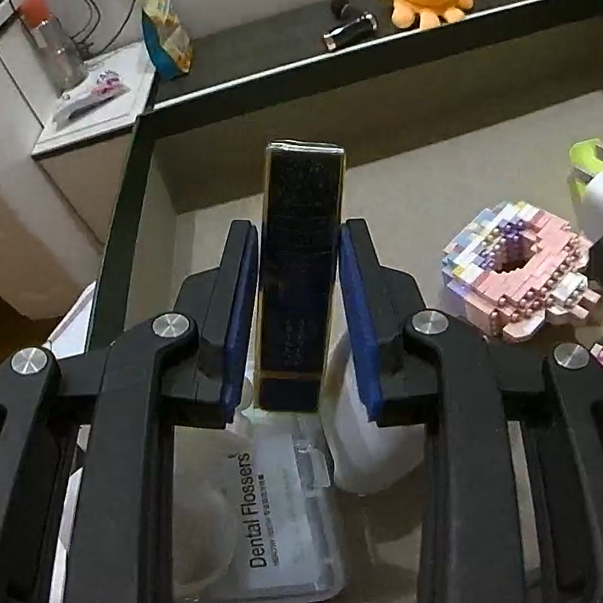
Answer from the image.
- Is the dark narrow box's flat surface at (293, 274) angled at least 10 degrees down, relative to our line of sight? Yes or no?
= yes
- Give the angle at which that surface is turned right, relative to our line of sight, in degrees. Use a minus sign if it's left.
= 3
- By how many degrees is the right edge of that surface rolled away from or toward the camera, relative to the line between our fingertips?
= away from the camera by 1 degree
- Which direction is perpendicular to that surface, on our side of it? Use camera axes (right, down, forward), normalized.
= (0.06, 0.40, -0.91)
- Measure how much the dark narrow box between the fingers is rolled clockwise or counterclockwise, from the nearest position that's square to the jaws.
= clockwise by 3 degrees
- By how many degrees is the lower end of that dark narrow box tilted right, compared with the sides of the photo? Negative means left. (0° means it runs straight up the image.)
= -4
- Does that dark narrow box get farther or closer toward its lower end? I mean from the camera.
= farther
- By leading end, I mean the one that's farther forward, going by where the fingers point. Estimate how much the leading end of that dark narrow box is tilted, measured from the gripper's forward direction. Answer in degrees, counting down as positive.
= -75
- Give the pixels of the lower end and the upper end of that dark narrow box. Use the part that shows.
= (288, 411) and (305, 142)
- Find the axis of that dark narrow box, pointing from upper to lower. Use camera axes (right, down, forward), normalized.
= (-0.06, 0.92, 0.39)
